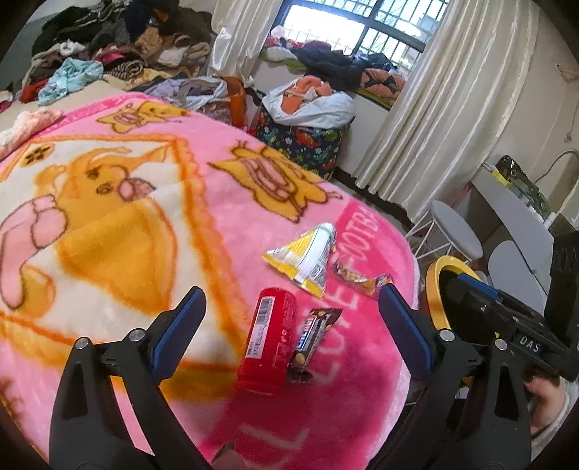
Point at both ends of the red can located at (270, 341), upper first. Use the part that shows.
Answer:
(278, 288) and (261, 394)
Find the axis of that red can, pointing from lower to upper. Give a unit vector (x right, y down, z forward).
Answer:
[0.09, -0.60, 0.80]
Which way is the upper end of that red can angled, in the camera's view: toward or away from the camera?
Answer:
Away
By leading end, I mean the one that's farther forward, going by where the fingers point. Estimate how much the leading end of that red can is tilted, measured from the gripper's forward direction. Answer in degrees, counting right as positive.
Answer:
6
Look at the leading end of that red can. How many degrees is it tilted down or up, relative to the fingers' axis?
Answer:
20° up
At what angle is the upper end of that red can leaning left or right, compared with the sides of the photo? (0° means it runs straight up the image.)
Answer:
9° right
